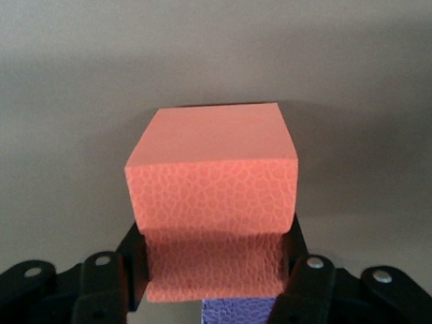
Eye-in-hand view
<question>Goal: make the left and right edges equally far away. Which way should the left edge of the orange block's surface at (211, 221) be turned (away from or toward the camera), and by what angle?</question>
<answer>Turn it toward the camera by 1°</answer>
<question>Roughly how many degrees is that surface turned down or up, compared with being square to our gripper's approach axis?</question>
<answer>Down by 13°</answer>
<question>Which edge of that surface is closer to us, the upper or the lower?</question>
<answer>Upper</answer>
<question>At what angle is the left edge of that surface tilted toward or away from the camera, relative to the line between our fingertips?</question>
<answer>Toward by 3°</answer>
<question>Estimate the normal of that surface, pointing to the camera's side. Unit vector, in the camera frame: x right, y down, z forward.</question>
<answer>x=-0.01, y=0.45, z=-0.89</answer>
